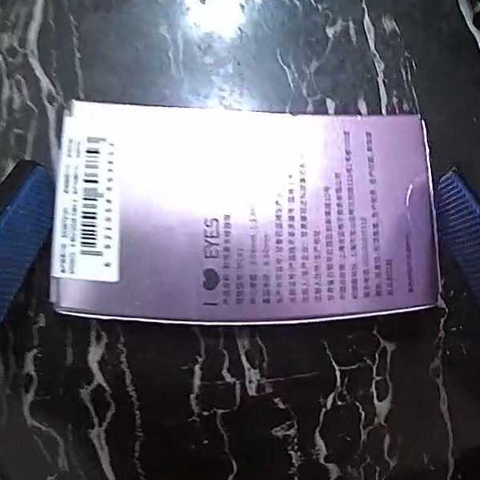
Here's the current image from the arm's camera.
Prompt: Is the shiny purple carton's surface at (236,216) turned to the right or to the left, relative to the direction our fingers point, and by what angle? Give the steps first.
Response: Normal (right, down, forward): (0.10, -0.08, -0.99)
Fingers: (-0.01, -0.65, 0.76)
Result: 7 degrees right

